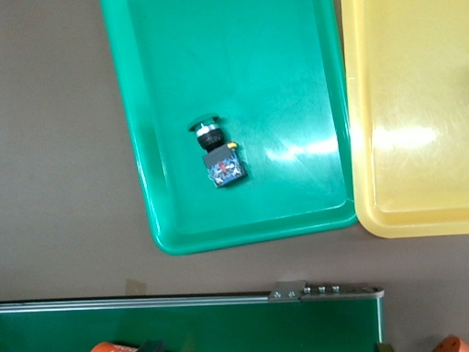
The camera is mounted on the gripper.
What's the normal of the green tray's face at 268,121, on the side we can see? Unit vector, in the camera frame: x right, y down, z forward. x=-0.31, y=-0.01, z=-0.95
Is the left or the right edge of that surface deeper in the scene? Left
